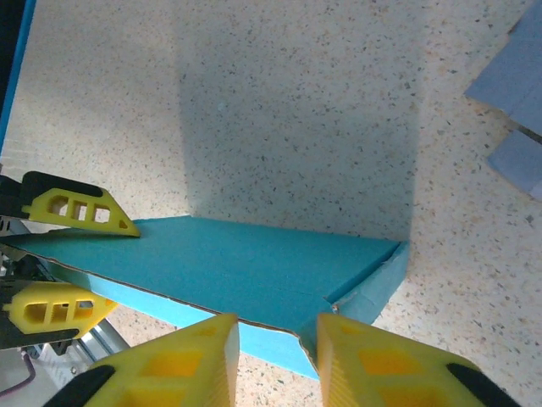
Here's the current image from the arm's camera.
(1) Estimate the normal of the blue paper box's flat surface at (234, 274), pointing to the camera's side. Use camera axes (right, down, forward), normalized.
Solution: [0.01, -0.99, -0.11]
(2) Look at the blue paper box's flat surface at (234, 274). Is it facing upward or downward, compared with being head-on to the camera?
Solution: Up
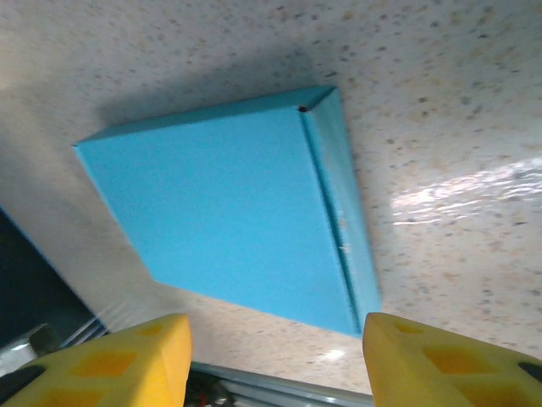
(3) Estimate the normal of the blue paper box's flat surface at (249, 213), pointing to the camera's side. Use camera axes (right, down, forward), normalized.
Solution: [-0.52, 0.53, -0.67]
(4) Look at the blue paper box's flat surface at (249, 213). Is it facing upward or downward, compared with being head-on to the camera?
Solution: Down
